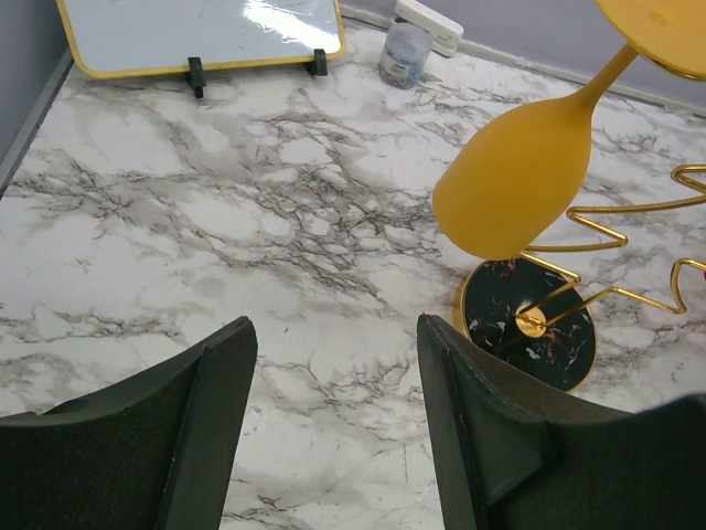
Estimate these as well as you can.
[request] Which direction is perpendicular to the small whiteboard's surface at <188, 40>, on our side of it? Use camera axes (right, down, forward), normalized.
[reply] x=0.39, y=0.10, z=-0.91
